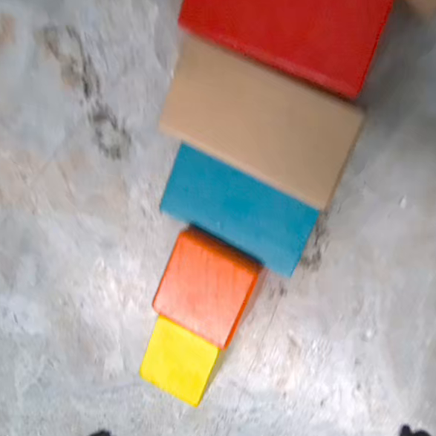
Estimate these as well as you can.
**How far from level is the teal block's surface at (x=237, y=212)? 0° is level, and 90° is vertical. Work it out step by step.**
Normal (right, down, forward): [-0.28, 0.27, -0.92]
Up: [-0.27, 0.16, -0.95]
Result: 6°

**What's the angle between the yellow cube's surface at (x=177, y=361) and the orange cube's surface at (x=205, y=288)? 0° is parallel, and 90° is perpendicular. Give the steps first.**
Normal (right, down, forward): [-0.32, 0.27, -0.91]
Other normal: [-0.24, 0.14, -0.96]
Result: 9°

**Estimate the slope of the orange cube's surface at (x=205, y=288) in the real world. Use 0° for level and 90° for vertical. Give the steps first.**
Normal (right, down, forward): [-0.24, 0.14, -0.96]
Up: [-0.27, 0.16, -0.95]
Result: 2°

